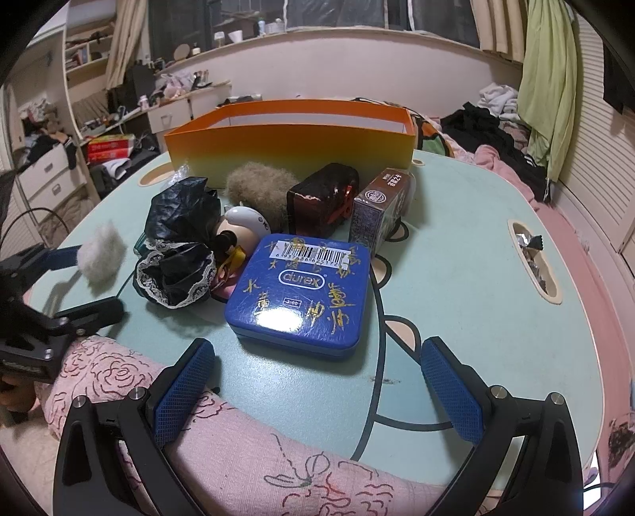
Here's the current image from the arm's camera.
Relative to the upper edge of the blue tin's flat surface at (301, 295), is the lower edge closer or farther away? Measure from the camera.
closer
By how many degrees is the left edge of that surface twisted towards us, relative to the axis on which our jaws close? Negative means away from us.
-1
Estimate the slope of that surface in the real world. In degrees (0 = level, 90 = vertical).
2°
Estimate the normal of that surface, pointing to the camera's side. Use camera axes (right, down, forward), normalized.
(-0.01, -0.67, -0.74)
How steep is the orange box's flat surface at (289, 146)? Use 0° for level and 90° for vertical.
90°
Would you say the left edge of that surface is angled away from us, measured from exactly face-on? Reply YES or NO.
YES
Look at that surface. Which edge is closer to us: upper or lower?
upper
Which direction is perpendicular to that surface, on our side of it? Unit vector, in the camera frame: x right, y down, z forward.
(-0.22, 0.70, -0.68)
